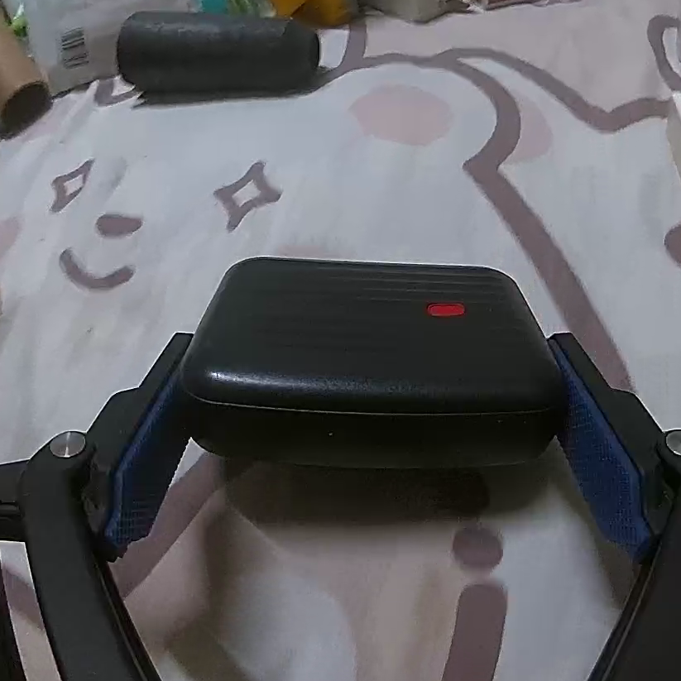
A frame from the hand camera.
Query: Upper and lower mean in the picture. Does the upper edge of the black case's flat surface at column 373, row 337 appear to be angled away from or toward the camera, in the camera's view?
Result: away from the camera
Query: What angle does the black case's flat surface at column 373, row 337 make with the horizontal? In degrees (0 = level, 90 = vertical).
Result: 18°
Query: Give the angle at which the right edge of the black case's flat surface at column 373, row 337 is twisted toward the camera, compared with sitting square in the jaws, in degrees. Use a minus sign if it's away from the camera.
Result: -1
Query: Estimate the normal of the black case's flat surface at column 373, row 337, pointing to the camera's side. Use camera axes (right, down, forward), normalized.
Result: [-0.01, -0.73, -0.68]
